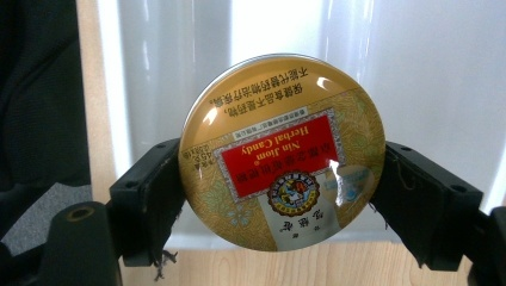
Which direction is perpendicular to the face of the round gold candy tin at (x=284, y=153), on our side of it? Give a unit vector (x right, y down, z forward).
(0.05, 0.27, -0.96)
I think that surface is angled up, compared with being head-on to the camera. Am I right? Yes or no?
no
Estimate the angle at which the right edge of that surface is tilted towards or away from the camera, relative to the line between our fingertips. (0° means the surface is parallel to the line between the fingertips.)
3° away
